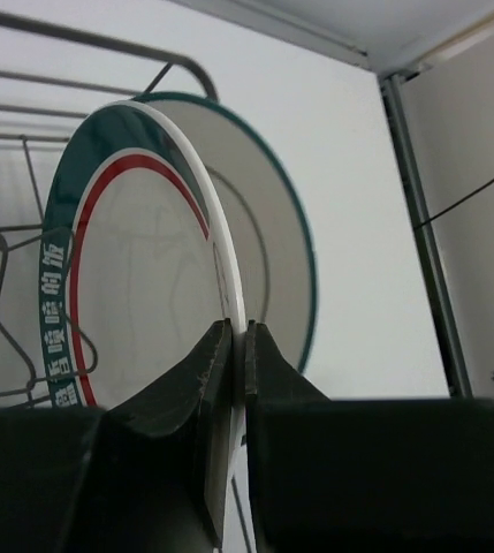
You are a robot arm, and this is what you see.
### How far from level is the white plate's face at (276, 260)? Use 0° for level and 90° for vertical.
55 degrees

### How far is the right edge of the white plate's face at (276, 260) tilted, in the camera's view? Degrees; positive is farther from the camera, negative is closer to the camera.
-9

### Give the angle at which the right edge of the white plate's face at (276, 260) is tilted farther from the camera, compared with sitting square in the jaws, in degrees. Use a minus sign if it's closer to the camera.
-11

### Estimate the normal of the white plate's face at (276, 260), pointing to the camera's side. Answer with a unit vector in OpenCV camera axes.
[-0.22, 0.02, -0.98]

